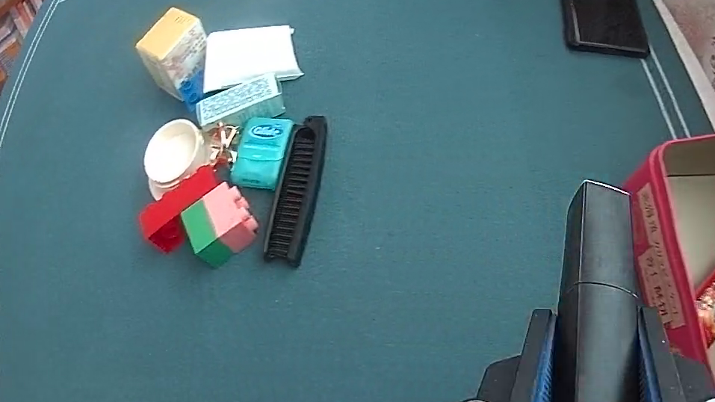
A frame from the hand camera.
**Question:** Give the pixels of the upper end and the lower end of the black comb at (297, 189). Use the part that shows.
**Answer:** (317, 114) and (283, 265)

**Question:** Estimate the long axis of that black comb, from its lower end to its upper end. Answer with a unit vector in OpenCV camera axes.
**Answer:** (0.15, -0.91, 0.39)

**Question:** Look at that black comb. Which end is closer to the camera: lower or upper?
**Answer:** Lower

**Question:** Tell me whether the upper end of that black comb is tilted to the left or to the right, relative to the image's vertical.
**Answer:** Right

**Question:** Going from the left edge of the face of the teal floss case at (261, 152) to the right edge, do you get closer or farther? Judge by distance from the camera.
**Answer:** Closer

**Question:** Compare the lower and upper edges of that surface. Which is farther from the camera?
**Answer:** Upper

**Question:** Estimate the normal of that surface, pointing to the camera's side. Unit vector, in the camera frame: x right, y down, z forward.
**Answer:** (-0.13, -0.37, -0.92)

